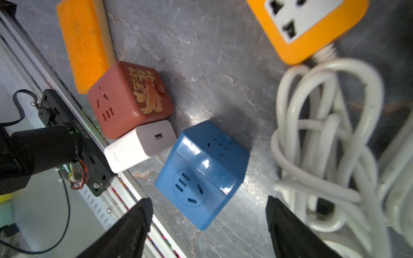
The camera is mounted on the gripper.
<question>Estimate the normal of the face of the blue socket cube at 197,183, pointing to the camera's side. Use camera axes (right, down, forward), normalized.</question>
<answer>x=-0.35, y=0.13, z=-0.93</answer>
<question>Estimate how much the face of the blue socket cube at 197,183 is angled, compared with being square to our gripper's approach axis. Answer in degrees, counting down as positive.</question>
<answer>-19</answer>
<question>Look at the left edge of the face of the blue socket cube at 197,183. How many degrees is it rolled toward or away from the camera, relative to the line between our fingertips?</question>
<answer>20 degrees away from the camera</answer>
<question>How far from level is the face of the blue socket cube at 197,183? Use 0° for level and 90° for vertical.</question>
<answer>3 degrees</answer>
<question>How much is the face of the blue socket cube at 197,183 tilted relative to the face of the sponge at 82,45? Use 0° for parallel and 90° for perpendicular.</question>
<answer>3 degrees</answer>
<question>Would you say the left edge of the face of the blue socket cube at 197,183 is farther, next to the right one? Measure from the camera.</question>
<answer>yes</answer>
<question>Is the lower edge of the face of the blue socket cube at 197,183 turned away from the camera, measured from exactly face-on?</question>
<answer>yes</answer>
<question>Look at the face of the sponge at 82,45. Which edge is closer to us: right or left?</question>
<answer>the right edge</answer>
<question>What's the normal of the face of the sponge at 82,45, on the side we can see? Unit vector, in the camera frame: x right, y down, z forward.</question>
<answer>x=-0.35, y=0.18, z=-0.92</answer>
